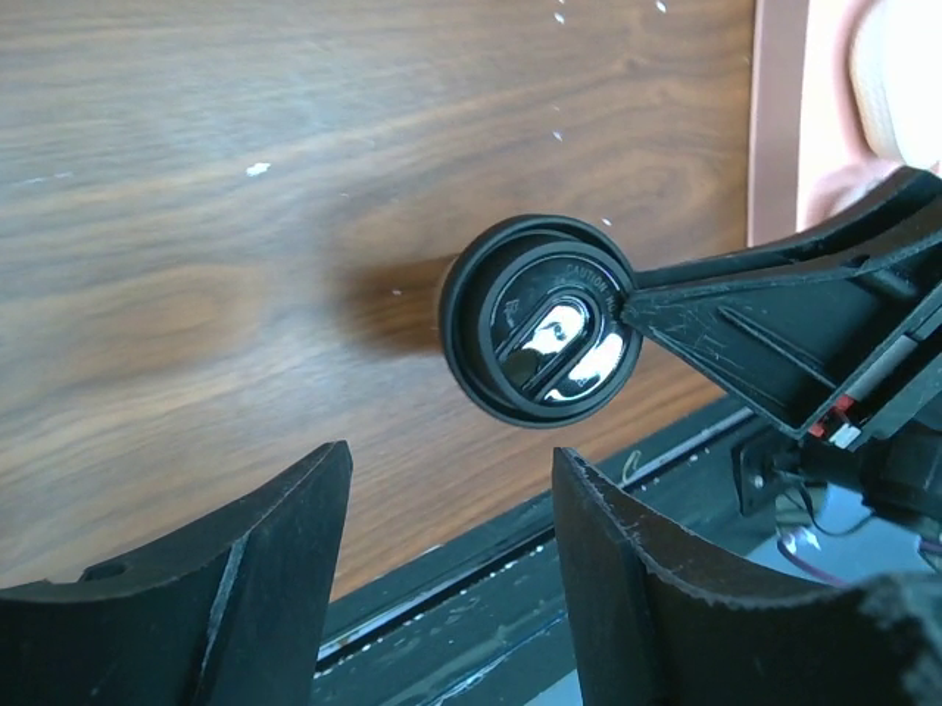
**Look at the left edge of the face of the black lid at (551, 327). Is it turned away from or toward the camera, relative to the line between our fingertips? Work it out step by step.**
Normal (right, down, forward): [0.30, 0.23, -0.93]
Line between the fingertips: [1.00, 0.00, 0.00]
Result: Toward.

